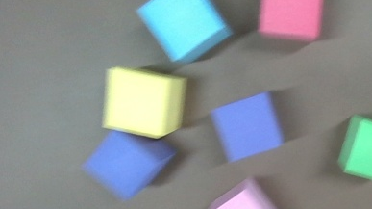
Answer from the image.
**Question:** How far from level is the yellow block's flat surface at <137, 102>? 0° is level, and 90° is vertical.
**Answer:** 1 deg

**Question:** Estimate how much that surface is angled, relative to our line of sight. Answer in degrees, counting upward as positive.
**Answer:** -5

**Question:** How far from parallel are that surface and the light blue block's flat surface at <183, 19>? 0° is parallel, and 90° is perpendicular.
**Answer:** 1 deg

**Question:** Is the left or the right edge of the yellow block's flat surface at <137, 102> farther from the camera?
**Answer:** the left edge

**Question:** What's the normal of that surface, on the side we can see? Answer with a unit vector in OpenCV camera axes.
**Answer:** (-0.25, 0.08, -0.97)

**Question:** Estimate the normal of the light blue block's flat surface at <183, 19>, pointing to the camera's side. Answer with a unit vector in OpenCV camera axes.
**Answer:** (-0.26, 0.06, -0.96)

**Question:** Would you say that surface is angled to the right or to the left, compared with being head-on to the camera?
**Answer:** left

